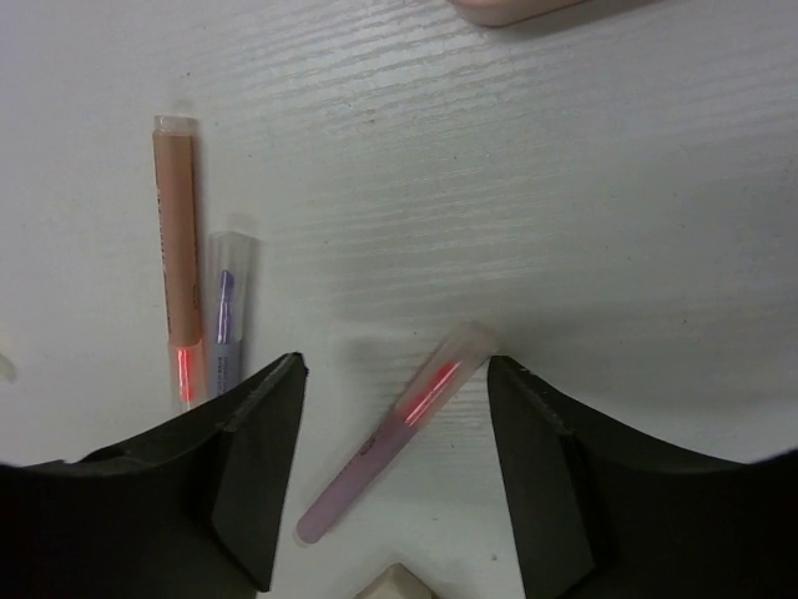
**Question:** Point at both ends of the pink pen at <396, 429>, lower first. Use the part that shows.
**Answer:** <299, 540> and <484, 327>

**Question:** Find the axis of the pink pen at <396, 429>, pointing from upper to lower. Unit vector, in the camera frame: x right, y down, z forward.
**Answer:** [-0.53, 0.73, 0.43]

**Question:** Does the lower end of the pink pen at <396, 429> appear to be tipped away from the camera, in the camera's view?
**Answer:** Yep.

